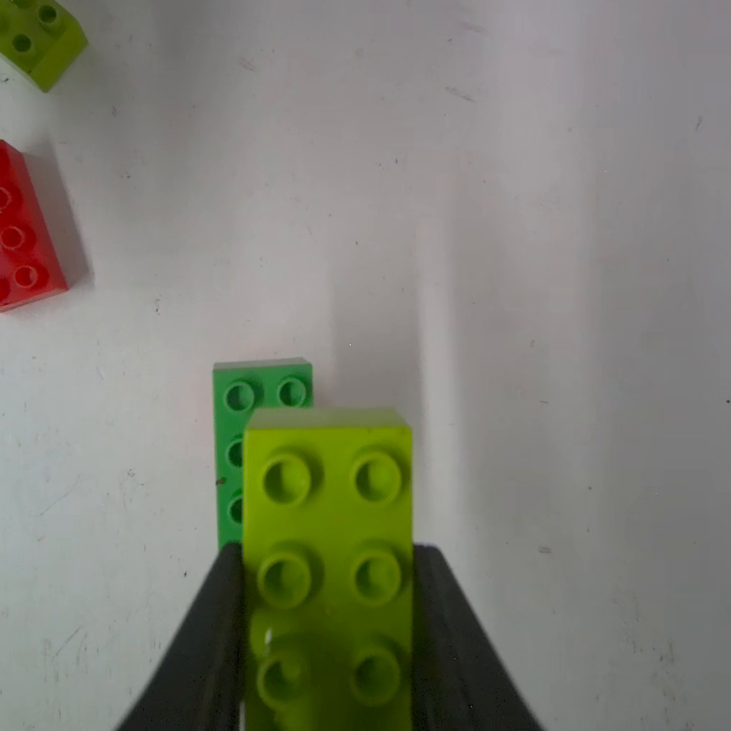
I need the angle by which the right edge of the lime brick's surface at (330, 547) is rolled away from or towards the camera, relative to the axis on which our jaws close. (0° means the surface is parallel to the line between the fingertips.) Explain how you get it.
Normal (right, down, forward): x=0.18, y=0.10, z=-0.98
Line between the fingertips: x=1.00, y=0.00, z=0.07
Result: 6 degrees away from the camera
